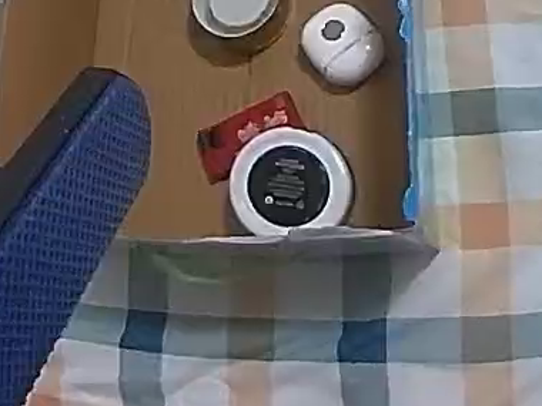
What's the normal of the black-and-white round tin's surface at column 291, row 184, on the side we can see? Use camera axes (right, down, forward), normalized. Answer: [-0.22, -0.11, -0.97]
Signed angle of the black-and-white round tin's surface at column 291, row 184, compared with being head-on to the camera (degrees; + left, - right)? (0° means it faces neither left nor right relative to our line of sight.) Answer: 12
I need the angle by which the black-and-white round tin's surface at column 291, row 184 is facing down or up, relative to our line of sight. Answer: up by 8 deg
